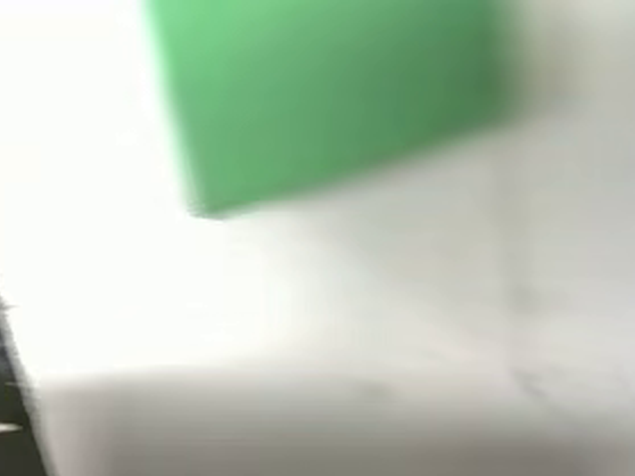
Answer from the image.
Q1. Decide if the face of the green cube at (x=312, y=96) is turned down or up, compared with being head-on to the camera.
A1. down

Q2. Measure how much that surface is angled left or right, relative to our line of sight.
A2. 3 deg right

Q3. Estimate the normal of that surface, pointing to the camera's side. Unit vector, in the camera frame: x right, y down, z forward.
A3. [0.05, 0.27, -0.96]

